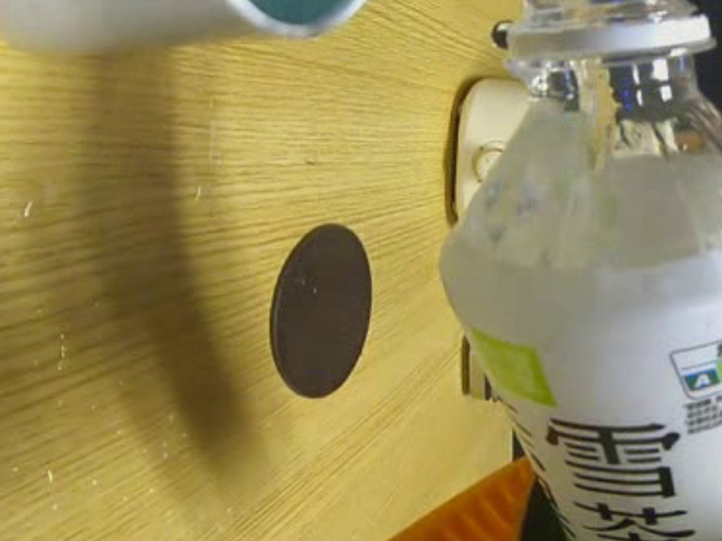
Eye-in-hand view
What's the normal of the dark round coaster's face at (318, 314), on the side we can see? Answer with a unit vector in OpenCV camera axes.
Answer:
(0.86, 0.10, -0.50)
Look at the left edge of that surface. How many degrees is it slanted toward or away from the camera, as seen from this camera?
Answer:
56° toward
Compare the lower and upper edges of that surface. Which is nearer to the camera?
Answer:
upper
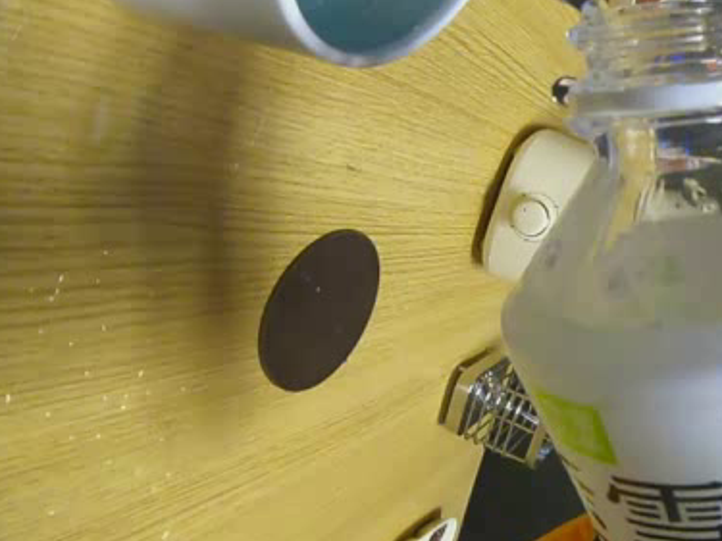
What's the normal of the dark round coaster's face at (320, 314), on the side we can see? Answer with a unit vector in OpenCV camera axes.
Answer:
(0.77, 0.35, -0.54)
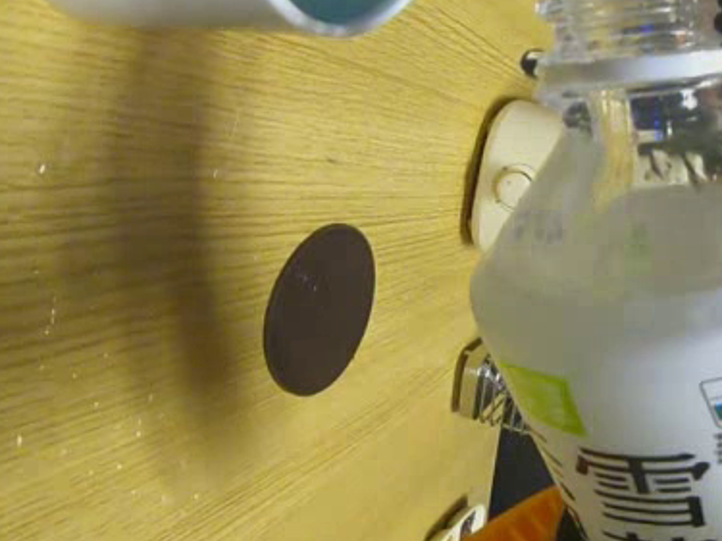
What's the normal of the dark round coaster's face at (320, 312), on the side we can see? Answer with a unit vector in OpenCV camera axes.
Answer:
(0.83, 0.22, -0.52)
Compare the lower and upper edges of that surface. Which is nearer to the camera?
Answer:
upper
